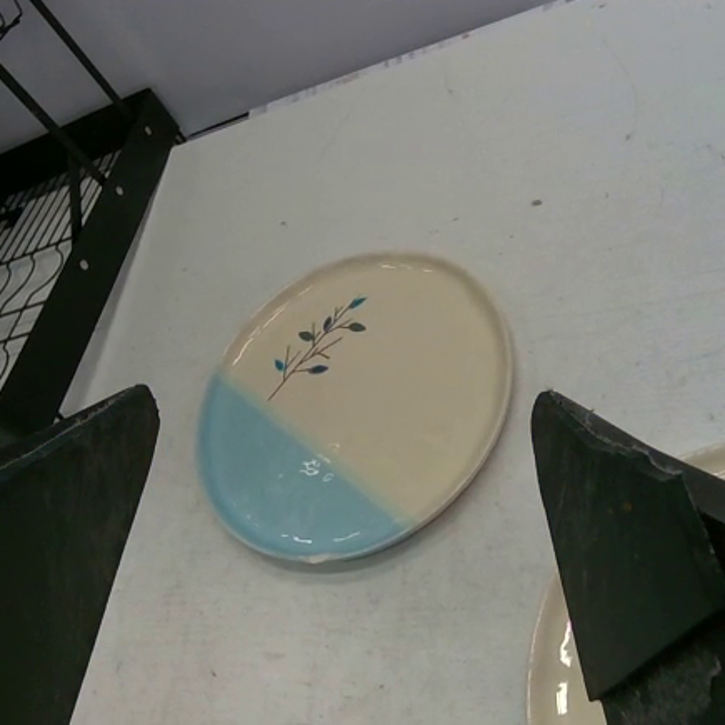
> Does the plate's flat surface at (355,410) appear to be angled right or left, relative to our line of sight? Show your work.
Normal (right, down, forward): [-0.42, -0.51, -0.75]
Result: Left
